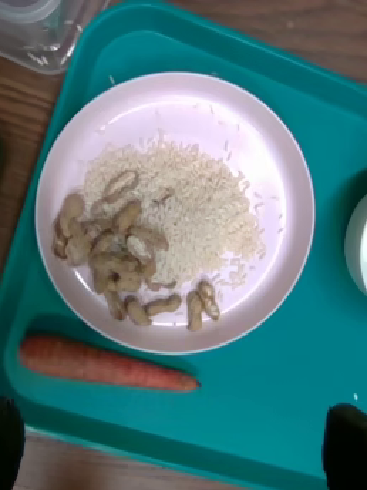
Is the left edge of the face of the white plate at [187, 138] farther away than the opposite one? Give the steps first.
Normal (right, down, forward): [0.16, 0.11, -0.98]
Result: no
